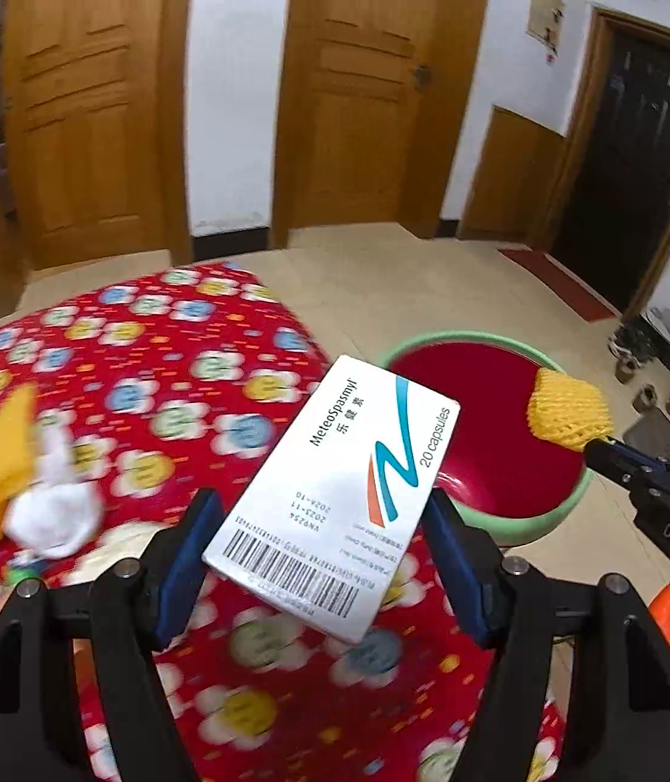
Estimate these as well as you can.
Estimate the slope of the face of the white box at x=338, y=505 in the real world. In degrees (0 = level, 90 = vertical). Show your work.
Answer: Normal (right, down, forward): x=0.09, y=-0.61, z=-0.78
Up: x=0.12, y=-0.68, z=-0.72
Result: 6 degrees.
